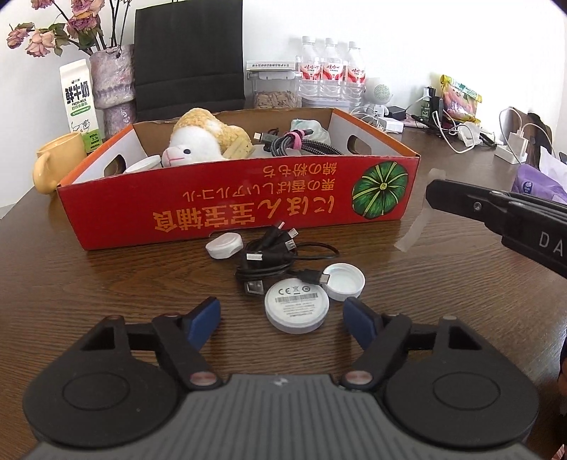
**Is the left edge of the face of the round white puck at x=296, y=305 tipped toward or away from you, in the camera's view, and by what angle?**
4° toward me.

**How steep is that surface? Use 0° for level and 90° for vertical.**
1°.

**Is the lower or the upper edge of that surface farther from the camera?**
The upper edge.

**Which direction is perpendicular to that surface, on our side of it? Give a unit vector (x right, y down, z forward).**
(0.02, -0.80, -0.60)

